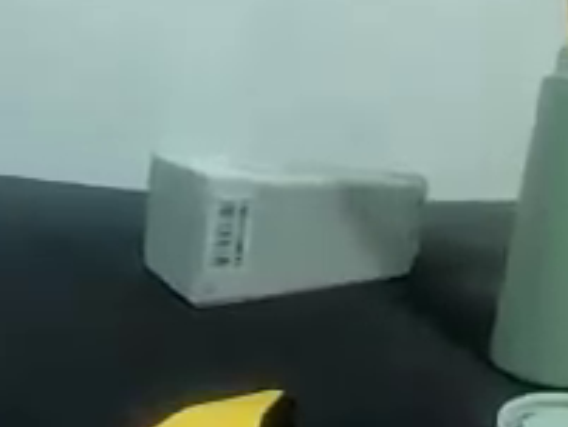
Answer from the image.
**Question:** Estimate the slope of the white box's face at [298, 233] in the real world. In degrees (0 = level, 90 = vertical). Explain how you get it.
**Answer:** Normal (right, down, forward): [0.61, 0.25, -0.75]
Up: [0.13, -0.97, -0.21]
Result: 90°

